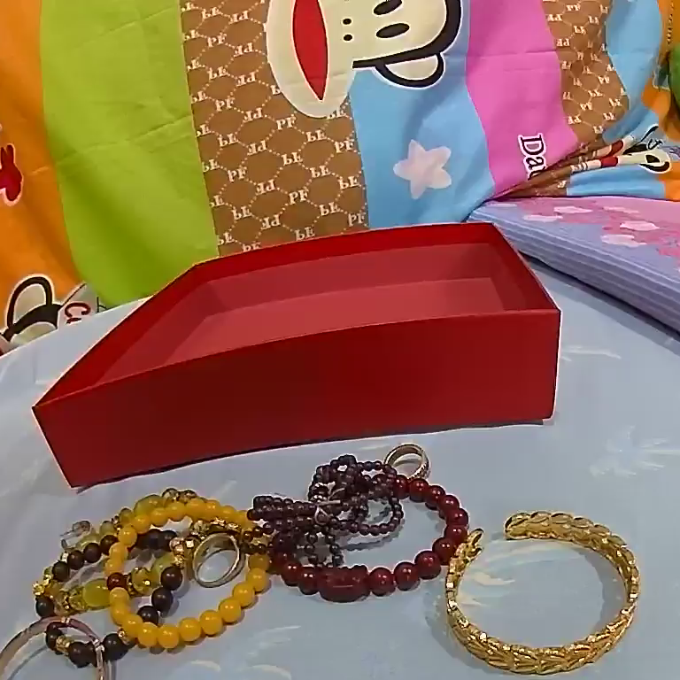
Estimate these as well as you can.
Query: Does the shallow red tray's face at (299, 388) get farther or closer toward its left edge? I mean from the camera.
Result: farther
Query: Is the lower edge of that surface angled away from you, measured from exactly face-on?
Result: yes
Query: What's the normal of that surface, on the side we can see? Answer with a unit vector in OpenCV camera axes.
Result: (-0.11, 0.40, -0.91)
